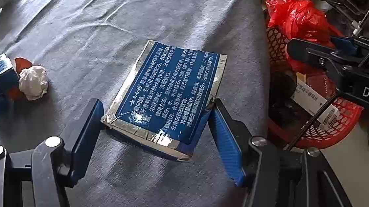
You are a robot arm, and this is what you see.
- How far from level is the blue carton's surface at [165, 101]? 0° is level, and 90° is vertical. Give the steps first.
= Normal (right, down, forward): x=0.10, y=-0.43, z=-0.90
Up: x=-0.10, y=-0.29, z=-0.95
Result: 14 degrees.
